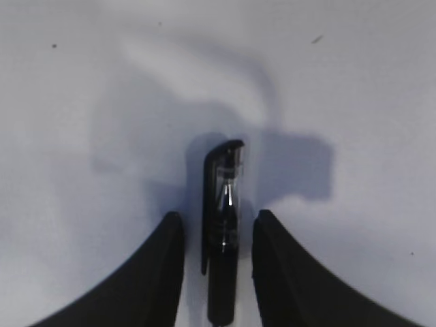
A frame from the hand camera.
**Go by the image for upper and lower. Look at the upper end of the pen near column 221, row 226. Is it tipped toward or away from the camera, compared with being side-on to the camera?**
Toward the camera.

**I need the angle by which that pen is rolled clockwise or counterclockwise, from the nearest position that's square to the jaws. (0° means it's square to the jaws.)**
0°.

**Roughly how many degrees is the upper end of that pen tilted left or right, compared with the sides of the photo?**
0°.

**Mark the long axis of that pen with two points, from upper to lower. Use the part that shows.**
column 222, row 139 and column 221, row 326

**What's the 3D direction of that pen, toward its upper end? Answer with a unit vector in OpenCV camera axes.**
(0.00, -0.97, -0.26)

